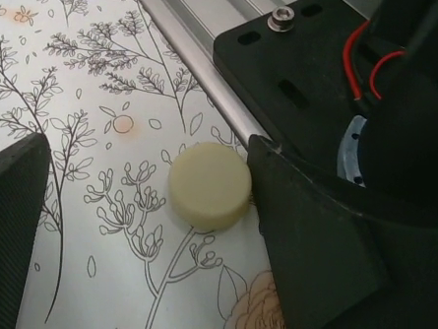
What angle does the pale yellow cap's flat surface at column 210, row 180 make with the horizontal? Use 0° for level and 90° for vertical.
2 degrees

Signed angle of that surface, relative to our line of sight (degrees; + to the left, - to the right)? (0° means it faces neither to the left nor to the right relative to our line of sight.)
-1

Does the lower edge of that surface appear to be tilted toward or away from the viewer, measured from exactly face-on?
toward

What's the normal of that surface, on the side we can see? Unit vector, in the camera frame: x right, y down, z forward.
(0.03, -0.40, -0.92)

